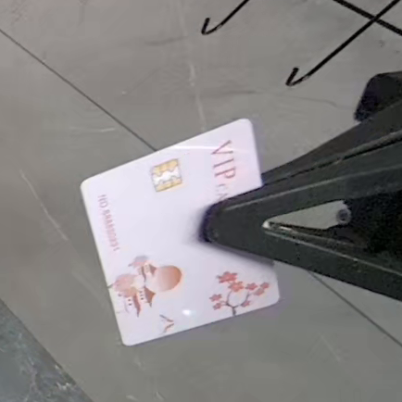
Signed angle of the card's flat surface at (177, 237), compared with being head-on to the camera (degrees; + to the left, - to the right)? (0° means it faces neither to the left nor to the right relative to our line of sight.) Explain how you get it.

Normal (right, down, forward): x=0.50, y=0.40, z=-0.77
Result: -32

